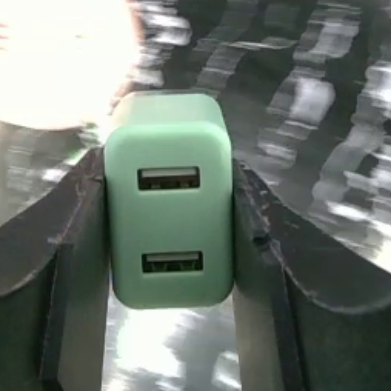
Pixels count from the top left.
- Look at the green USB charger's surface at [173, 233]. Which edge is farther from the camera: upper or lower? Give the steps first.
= Normal (right, down, forward): (0.02, 0.24, -0.97)
Result: the lower edge
